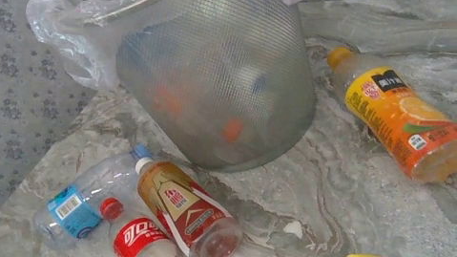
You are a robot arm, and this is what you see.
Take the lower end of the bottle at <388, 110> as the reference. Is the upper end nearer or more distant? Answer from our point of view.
More distant.
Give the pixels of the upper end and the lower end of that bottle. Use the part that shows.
<333, 50> and <450, 177>
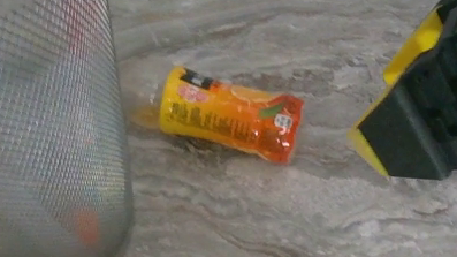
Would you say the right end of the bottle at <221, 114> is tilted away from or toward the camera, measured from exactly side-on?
Toward.
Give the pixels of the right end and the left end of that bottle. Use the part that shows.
<297, 135> and <138, 91>
